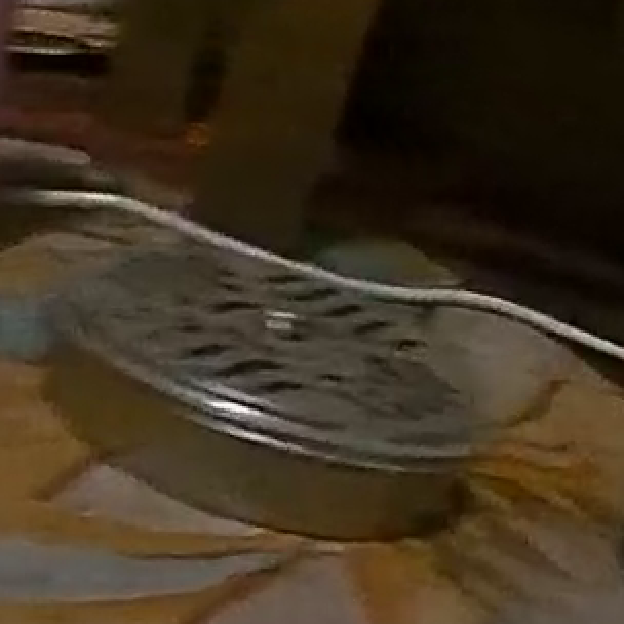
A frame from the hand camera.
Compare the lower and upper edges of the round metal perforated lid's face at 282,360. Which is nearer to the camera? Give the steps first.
Normal (right, down, forward): x=0.32, y=-0.88, z=-0.35
Result: Lower.

